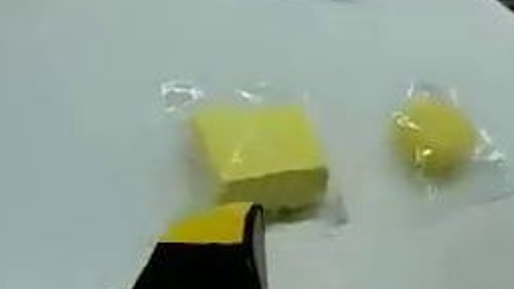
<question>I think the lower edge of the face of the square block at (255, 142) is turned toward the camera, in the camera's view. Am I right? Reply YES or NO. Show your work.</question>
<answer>Normal (right, down, forward): [0.17, -0.68, -0.71]
Result: YES</answer>
